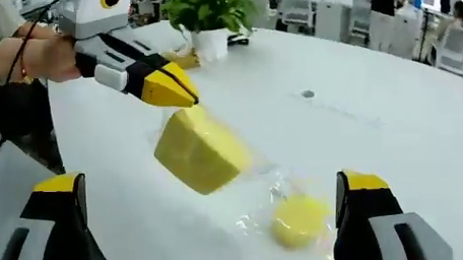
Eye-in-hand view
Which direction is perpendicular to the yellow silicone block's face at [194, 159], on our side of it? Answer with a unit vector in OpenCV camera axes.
(-0.30, 0.39, -0.87)

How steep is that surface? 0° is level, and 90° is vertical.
74 deg

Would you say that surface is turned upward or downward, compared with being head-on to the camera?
Down

